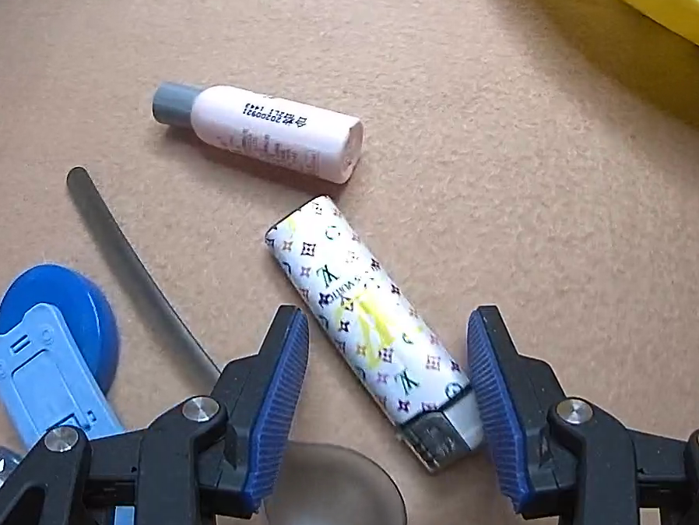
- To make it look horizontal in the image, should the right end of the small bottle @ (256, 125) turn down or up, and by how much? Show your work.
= Ends: right (359, 157); left (154, 95)
Result: turn it 17° up
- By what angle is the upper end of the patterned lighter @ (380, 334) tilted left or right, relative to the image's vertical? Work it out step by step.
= Ends: upper (297, 209); lower (467, 455)
Result: 35° left
